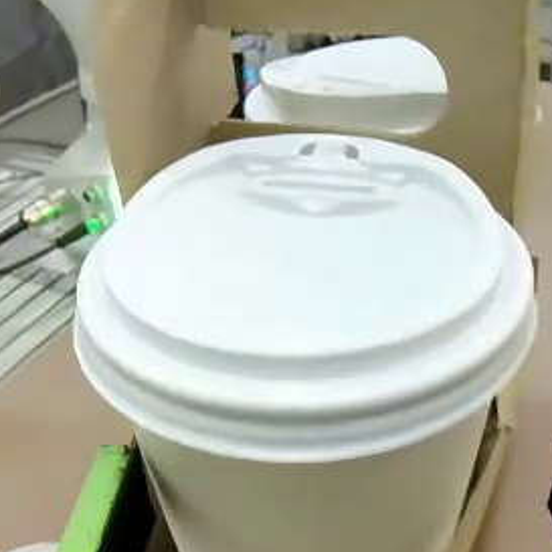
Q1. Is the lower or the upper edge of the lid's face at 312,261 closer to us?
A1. Lower

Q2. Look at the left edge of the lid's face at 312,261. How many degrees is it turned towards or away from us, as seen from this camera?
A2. 5 degrees away

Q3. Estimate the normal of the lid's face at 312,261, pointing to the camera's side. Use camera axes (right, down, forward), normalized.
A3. (-0.09, -0.77, -0.63)

